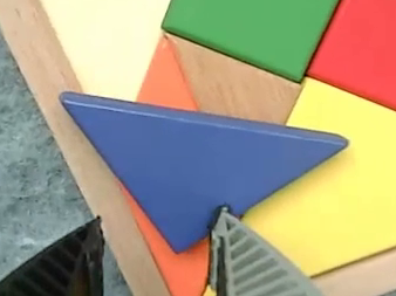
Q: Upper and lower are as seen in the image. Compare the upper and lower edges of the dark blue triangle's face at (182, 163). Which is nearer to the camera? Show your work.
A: Normal (right, down, forward): (0.02, 0.37, -0.93)
Result: upper
